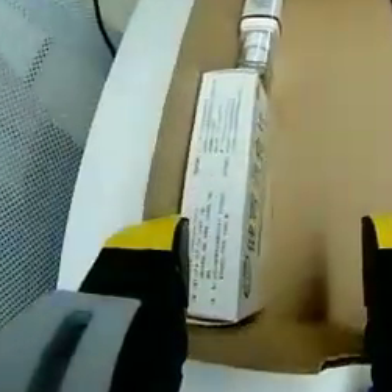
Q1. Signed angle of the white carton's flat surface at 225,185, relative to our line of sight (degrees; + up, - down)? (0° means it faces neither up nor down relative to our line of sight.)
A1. 16

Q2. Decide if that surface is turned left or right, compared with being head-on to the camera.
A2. left

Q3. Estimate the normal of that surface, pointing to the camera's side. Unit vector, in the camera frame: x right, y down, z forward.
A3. [-0.31, -0.24, -0.92]

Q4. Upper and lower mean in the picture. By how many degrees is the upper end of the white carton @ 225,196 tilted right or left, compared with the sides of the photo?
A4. right by 1°

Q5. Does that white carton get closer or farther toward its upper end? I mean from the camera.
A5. farther

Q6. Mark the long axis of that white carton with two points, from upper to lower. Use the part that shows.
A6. 230,68 and 224,322

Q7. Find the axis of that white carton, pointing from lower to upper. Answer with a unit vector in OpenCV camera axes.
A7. [0.07, -0.98, 0.19]

